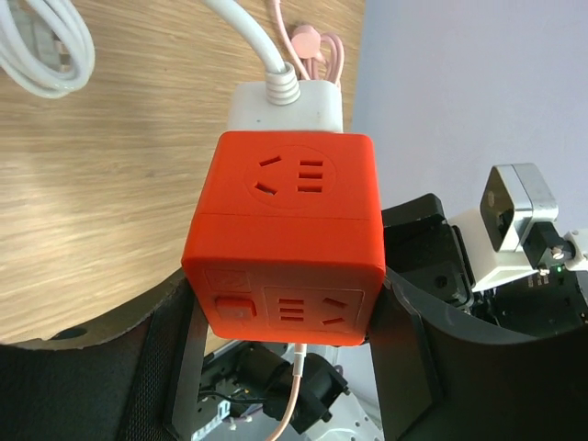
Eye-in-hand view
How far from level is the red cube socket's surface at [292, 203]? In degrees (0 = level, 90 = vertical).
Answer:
73 deg
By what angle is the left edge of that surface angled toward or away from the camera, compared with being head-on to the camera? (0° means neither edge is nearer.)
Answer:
away by 1 deg
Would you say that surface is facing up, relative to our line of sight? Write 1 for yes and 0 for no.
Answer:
1
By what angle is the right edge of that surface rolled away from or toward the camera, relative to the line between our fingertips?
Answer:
toward by 1 deg
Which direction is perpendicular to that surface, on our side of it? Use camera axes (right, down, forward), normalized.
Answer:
(-0.01, -0.61, -0.79)
